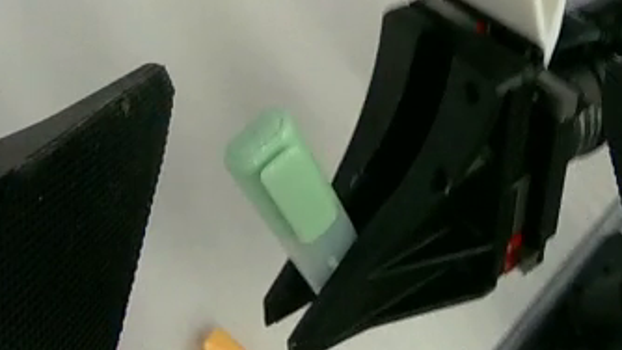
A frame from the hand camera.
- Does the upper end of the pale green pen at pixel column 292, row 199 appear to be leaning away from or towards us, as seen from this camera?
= Towards us.
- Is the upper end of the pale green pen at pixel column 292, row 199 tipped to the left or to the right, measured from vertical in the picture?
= To the left.
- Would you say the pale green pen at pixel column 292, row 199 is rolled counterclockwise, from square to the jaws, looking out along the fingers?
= Yes.
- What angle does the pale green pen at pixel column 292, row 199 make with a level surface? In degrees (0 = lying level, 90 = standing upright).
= 39°.
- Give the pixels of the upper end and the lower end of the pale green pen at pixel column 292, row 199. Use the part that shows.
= column 244, row 127 and column 343, row 273
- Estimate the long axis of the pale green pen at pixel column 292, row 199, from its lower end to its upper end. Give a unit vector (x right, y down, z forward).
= [-0.36, -0.56, -0.74]
